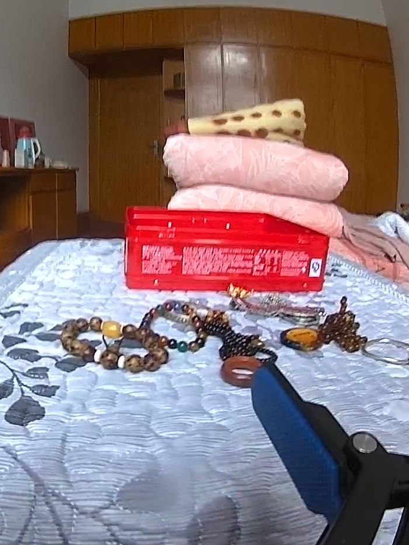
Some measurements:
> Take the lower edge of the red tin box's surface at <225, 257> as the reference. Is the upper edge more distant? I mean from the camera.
Nope.
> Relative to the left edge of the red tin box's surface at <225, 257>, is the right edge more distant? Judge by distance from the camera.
Yep.
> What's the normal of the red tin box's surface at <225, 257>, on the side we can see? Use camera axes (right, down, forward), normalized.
x=0.21, y=0.25, z=-0.95
